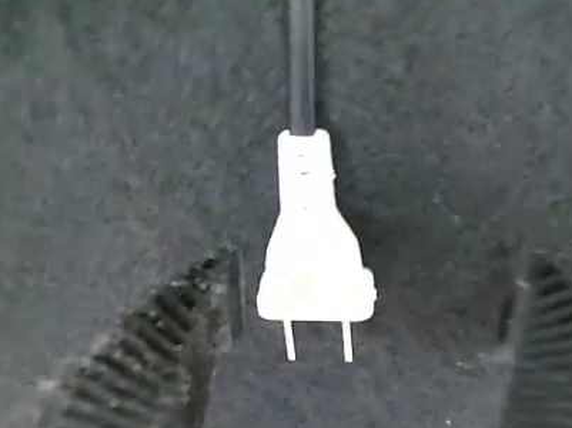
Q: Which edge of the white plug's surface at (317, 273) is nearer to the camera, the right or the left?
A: Left
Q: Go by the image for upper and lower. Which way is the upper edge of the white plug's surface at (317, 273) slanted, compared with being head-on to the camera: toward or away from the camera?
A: Toward
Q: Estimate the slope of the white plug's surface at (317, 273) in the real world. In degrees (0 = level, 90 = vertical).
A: 21°
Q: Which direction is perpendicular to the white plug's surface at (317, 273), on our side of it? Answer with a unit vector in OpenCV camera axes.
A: (0.10, 0.28, -0.95)
